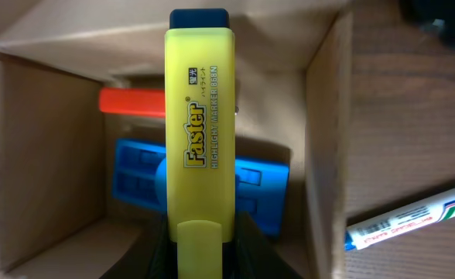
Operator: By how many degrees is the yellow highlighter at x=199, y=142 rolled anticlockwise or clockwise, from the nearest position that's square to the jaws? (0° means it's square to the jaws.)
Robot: Anticlockwise by 1 deg.
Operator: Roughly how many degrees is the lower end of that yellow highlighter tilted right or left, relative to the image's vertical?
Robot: Right by 1 deg.
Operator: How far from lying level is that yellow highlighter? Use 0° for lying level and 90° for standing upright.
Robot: 2 deg.
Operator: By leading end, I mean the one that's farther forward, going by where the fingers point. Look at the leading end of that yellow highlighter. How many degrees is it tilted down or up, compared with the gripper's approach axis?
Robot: Up by 66 deg.
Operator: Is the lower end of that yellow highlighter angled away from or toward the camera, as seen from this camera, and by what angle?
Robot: Away by 2 deg.
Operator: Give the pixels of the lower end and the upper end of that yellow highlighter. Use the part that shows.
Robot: x=201, y=278 and x=198, y=9
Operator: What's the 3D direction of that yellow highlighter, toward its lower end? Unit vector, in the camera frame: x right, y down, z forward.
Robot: x=0.01, y=1.00, z=0.01
